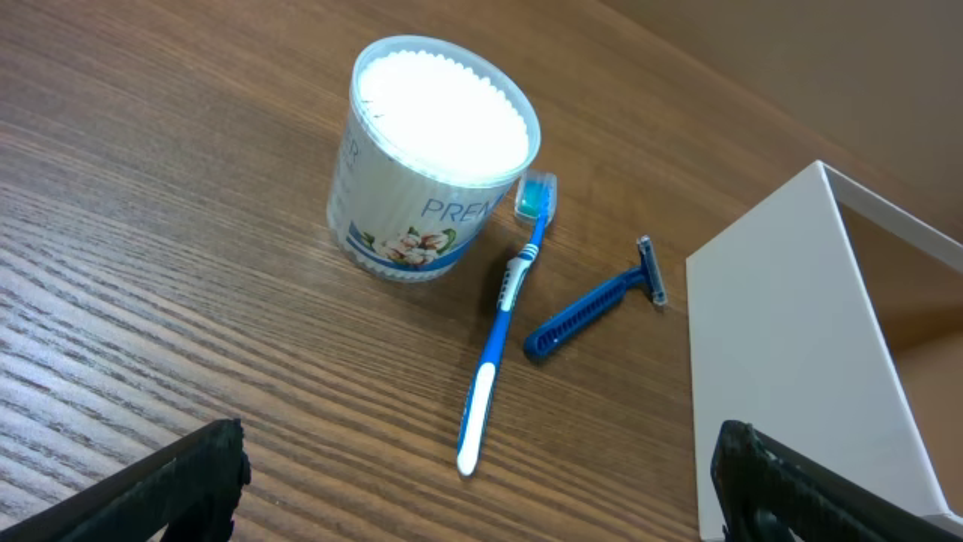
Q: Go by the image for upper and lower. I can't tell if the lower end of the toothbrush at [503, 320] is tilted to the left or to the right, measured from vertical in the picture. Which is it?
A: left
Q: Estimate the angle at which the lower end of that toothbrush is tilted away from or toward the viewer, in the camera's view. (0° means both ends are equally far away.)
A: 38 degrees toward
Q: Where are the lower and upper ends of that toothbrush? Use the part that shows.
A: [456, 473] and [547, 174]
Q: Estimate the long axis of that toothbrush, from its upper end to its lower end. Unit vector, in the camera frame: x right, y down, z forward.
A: x=-0.27, y=0.73, z=-0.62
